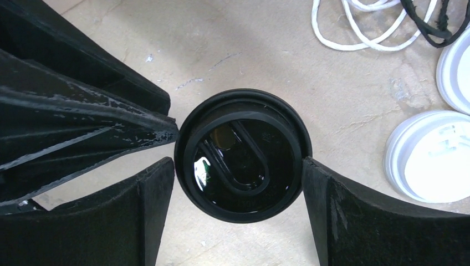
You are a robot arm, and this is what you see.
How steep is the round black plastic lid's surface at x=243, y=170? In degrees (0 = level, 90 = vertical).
3°

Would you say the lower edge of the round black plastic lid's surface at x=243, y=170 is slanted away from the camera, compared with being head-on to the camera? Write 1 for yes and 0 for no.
1

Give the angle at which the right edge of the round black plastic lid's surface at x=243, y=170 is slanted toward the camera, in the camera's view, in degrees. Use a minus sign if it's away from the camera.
2

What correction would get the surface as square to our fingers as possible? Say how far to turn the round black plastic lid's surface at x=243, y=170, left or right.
turn it right by 3°

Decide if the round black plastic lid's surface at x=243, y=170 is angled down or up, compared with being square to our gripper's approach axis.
up

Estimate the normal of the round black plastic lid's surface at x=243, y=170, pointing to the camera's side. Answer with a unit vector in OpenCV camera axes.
(-0.06, 0.17, -0.98)

